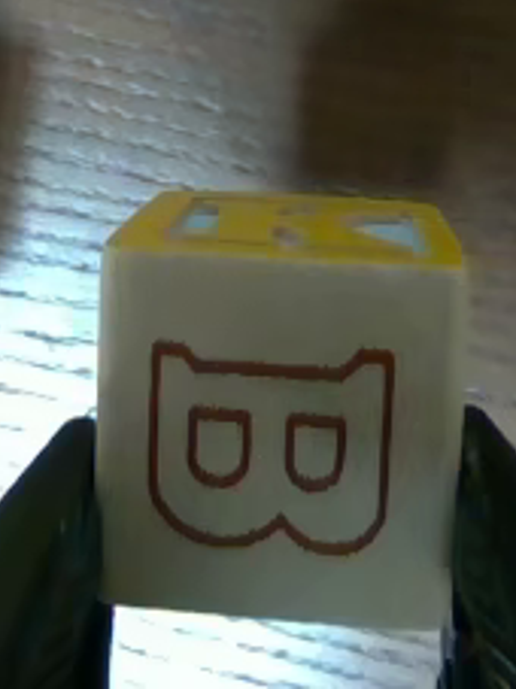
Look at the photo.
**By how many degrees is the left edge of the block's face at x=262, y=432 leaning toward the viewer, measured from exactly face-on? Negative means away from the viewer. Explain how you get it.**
Normal (right, down, forward): [-0.04, 0.26, -0.97]
Result: -2

